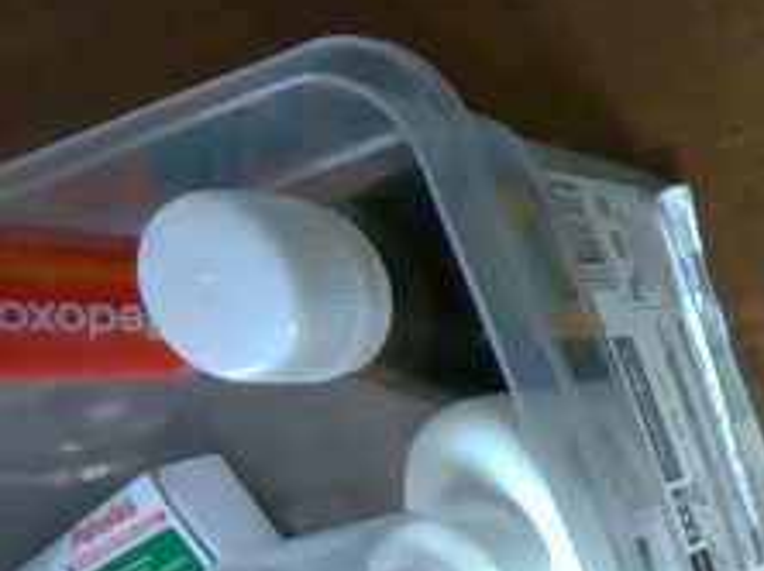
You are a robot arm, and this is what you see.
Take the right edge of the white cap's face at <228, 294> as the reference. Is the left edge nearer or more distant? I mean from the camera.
More distant.

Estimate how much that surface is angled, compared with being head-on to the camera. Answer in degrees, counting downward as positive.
4

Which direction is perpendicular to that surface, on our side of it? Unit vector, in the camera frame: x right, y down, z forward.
x=-0.60, y=0.04, z=-0.80

